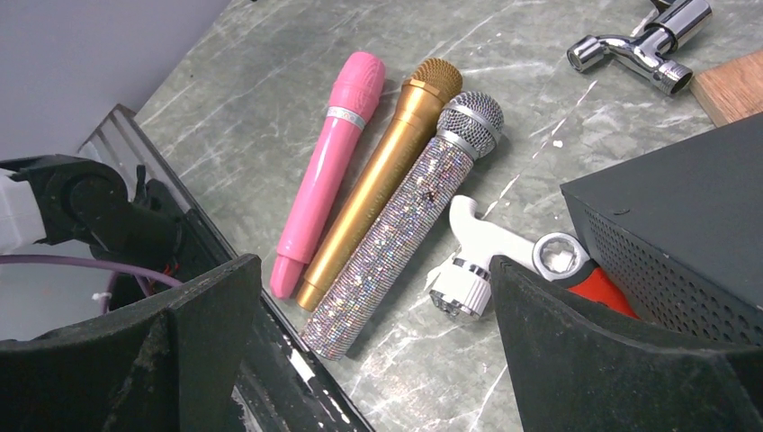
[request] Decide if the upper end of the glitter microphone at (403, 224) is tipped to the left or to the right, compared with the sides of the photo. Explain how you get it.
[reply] Ends: upper (488, 96); lower (317, 353)
Result: Right.
